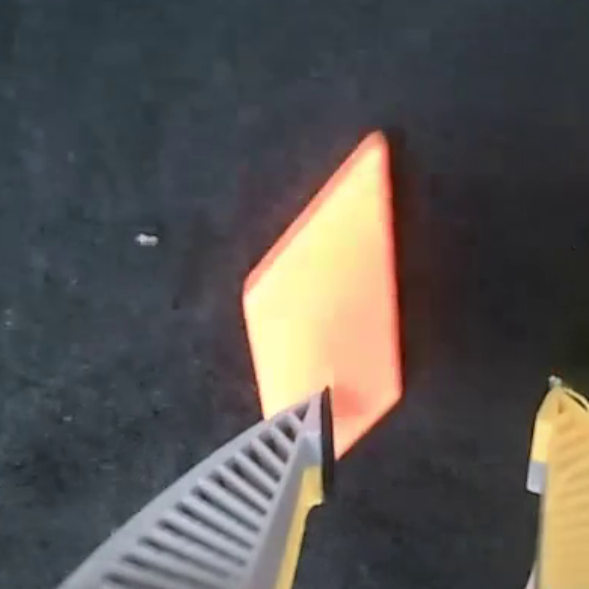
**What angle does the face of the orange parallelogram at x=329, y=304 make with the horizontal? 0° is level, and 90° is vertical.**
0 degrees

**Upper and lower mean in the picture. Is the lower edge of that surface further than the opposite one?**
Yes

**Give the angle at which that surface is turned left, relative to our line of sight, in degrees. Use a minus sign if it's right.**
3

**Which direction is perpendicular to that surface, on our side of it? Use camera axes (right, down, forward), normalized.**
[-0.09, 0.42, -0.91]

